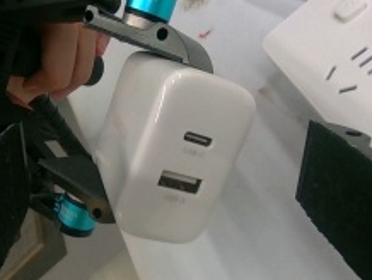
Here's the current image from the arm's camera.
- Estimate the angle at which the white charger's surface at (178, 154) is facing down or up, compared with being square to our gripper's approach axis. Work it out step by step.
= Normal (right, down, forward): x=0.22, y=0.30, z=-0.93
Fingers: x=-0.14, y=-0.25, z=0.96
Result: 3 deg down
